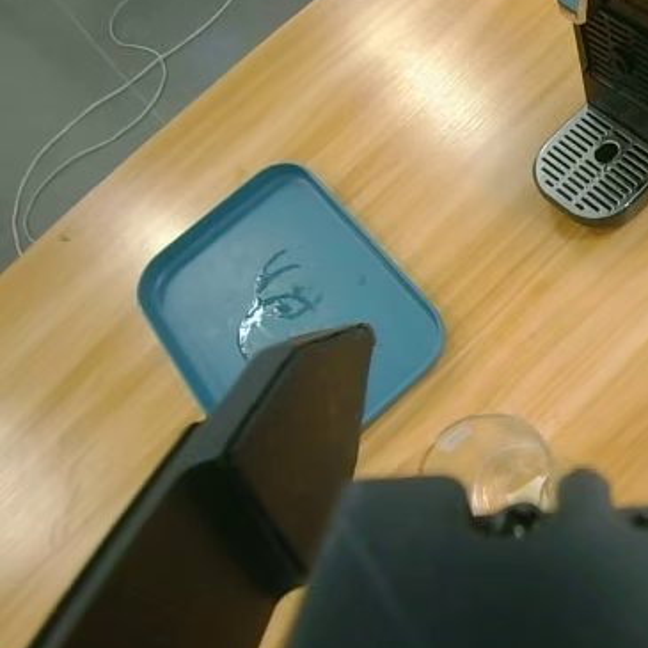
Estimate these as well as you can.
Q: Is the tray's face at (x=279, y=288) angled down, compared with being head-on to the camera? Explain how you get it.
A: Normal (right, down, forward): (-0.53, -0.34, -0.78)
Result: no
